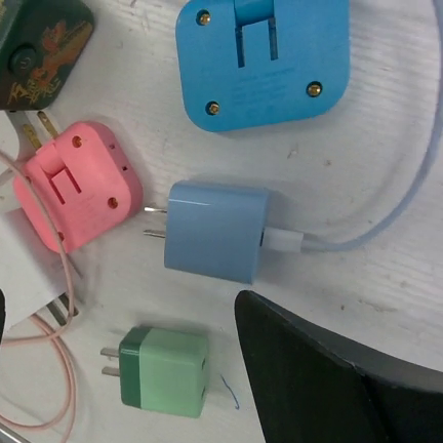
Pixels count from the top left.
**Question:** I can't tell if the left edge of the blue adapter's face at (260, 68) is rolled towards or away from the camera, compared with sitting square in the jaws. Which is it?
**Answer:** away

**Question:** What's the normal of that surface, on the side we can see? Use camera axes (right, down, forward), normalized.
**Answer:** (-0.20, 0.23, -0.95)

